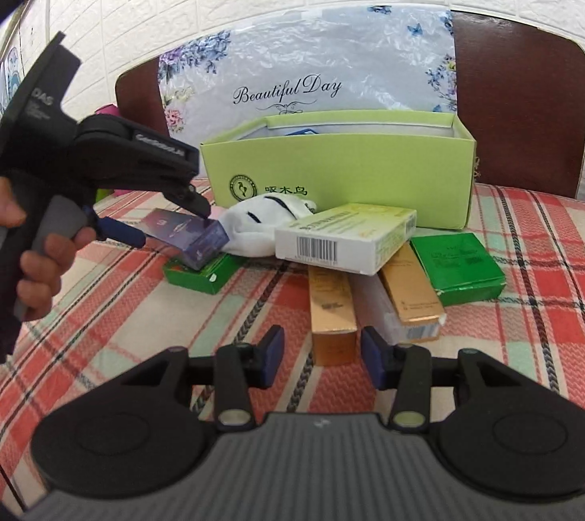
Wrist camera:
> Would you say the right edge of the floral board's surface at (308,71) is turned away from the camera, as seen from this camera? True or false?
False
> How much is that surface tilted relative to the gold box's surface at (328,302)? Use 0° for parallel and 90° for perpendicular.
87 deg
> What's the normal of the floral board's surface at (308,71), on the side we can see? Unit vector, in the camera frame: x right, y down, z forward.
(-0.36, 0.54, -0.76)
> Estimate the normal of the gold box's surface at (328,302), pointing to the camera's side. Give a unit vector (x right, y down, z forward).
(-0.08, -0.80, -0.60)
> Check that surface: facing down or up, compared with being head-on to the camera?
Up
